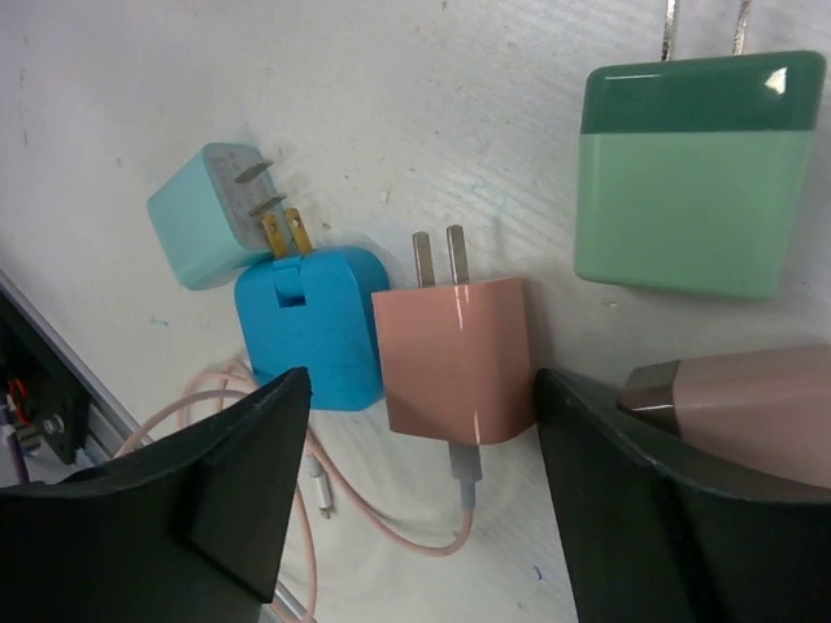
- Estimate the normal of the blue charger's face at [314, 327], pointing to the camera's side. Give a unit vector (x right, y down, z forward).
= x=-0.54, y=0.23, z=-0.81
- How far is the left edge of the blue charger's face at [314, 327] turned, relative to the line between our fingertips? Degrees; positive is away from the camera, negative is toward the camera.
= 31
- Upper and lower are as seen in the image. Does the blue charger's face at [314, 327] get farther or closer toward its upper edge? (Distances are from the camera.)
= closer
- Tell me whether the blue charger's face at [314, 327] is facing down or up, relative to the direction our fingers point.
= up
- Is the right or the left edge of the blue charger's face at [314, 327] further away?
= left
